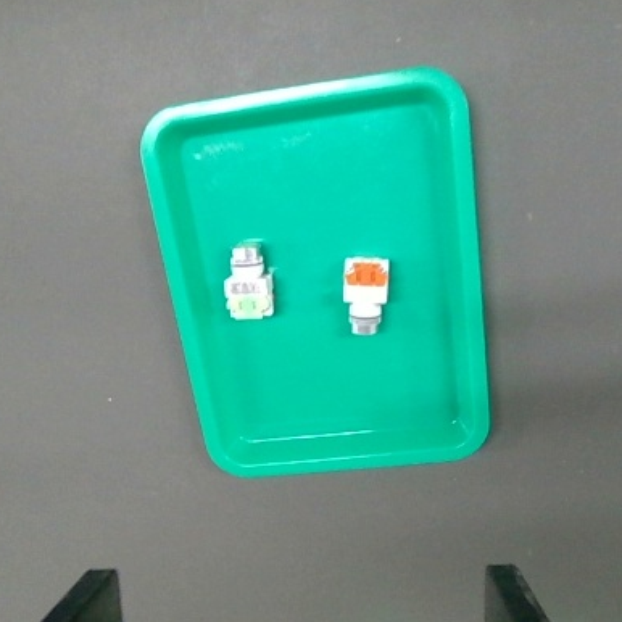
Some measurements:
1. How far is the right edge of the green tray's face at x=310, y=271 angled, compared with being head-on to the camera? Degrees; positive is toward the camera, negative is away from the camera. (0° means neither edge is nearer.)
8
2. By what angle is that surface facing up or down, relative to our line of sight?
down by 10°
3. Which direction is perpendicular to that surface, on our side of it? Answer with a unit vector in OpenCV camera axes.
x=-0.14, y=0.24, z=-0.96
